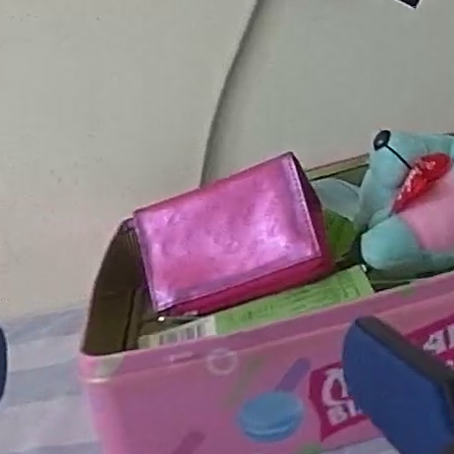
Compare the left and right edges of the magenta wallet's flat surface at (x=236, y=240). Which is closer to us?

Right.

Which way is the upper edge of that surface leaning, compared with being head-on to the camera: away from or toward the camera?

Away.

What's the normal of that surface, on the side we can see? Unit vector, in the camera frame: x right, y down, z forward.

(-0.32, -0.21, -0.92)

